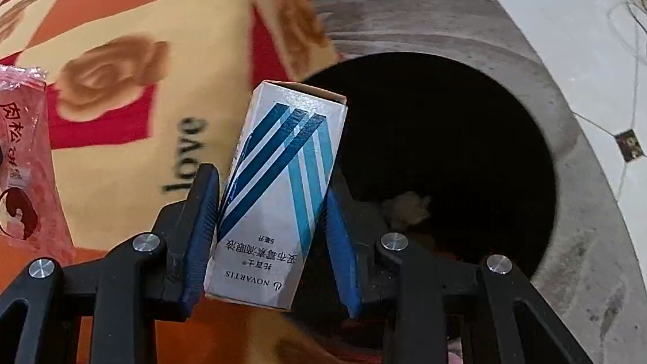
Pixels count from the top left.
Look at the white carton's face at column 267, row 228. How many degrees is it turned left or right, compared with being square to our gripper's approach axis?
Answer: Left by 1 degree
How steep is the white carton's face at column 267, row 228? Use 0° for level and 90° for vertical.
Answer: 35 degrees
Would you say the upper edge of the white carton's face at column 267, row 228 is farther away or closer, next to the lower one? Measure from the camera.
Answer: Closer
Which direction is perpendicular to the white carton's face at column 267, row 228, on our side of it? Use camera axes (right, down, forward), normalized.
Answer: x=0.17, y=0.09, z=-0.98
